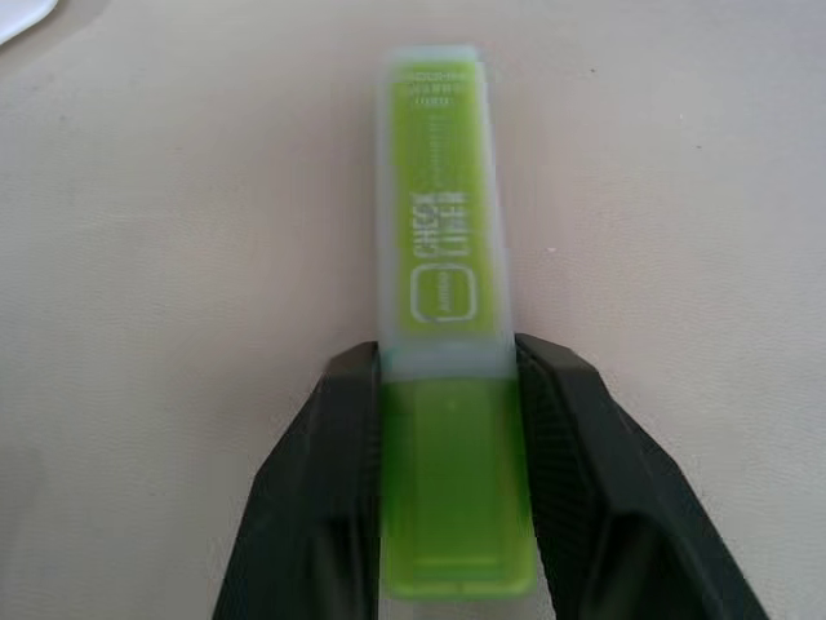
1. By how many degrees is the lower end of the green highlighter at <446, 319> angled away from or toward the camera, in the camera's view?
toward by 22°
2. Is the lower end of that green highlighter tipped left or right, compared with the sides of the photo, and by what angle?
right by 4°
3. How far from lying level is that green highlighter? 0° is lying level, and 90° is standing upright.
4°
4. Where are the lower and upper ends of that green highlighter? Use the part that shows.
<466, 598> and <426, 46>
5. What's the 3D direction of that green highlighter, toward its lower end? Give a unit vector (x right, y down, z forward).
x=0.05, y=0.95, z=-0.31
